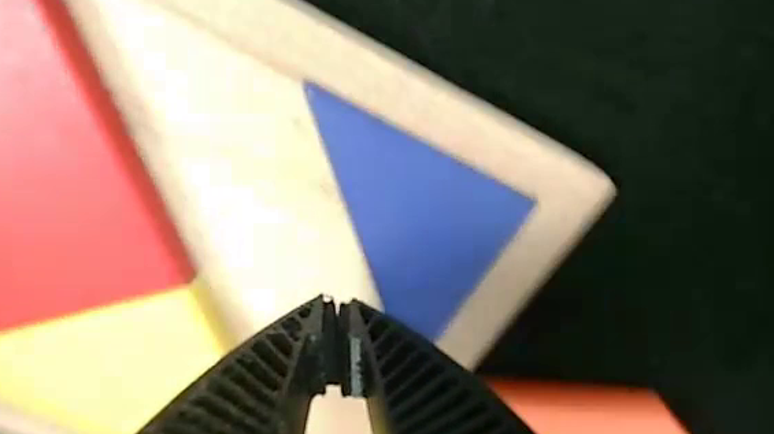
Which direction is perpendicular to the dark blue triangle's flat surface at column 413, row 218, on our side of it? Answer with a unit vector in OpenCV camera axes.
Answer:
[-0.04, 0.42, -0.91]
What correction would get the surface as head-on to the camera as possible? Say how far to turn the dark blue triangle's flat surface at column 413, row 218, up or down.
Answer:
Turn it 25° up.
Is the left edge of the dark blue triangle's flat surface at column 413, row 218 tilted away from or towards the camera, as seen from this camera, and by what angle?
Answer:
0°.
